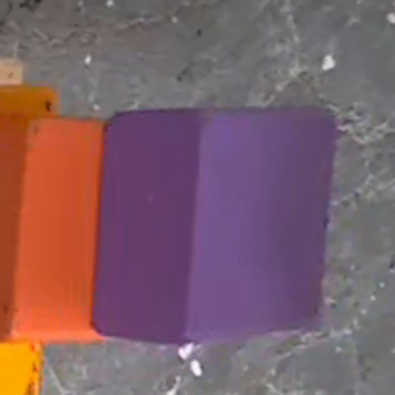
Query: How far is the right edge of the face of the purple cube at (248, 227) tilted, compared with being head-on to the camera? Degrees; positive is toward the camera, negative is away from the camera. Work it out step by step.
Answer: Normal (right, down, forward): [0.82, 0.05, -0.57]
Result: -57
